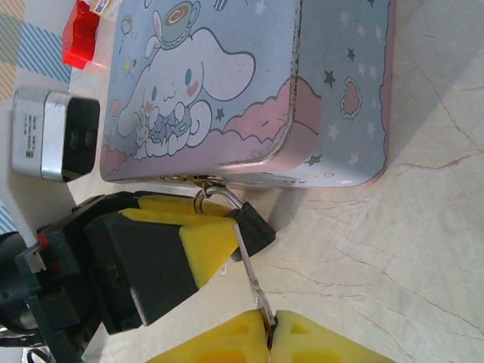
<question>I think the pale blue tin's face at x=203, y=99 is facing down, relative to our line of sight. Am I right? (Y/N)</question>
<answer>N</answer>
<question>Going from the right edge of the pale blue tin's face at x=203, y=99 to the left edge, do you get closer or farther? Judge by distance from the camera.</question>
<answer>farther</answer>
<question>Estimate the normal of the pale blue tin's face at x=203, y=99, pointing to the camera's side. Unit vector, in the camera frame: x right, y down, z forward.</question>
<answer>(-0.73, -0.14, -0.66)</answer>
